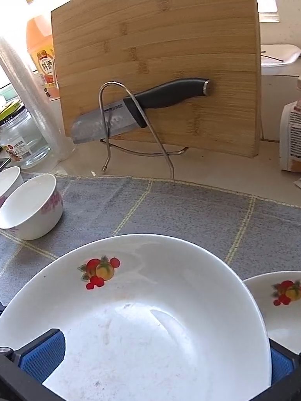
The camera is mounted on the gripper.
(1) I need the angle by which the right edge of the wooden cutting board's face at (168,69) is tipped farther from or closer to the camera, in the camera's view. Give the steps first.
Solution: Normal (right, down, forward): x=-0.66, y=0.34, z=-0.67
Result: 38° closer
